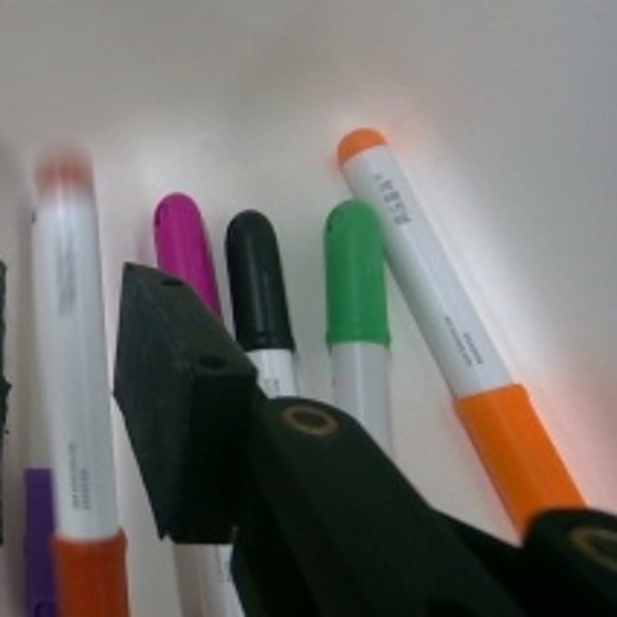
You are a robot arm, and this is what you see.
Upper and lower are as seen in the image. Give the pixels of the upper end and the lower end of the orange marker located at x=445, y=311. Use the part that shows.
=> x=354, y=131 and x=554, y=526
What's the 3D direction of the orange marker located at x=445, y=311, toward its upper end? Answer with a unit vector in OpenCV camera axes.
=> x=-0.34, y=-0.93, z=0.16
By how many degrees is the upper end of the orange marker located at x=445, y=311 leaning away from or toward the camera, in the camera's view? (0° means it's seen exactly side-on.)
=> Away from the camera by 6°.
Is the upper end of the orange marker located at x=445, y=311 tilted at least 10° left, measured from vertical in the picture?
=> Yes.
